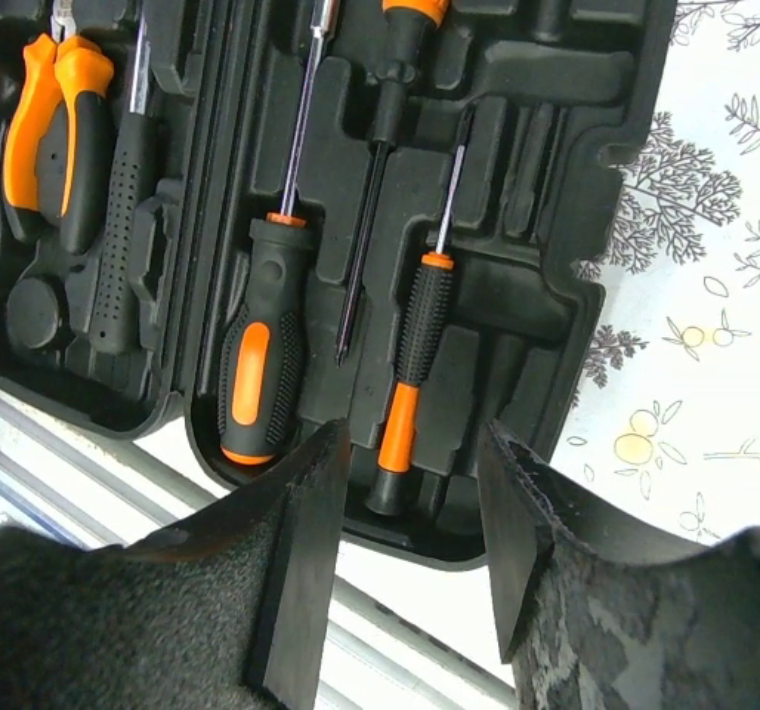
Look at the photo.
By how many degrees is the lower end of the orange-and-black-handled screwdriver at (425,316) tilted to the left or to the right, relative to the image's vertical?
13 degrees to the left
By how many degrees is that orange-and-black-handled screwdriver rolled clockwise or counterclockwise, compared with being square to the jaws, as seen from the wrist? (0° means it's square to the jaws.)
16 degrees clockwise
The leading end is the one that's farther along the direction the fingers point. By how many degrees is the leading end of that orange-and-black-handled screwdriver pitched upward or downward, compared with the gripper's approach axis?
49 degrees upward
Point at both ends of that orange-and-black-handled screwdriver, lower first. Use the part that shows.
(381,514) and (471,109)
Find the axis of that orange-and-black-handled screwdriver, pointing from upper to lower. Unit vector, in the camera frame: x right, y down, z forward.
(-0.21, 0.97, 0.16)
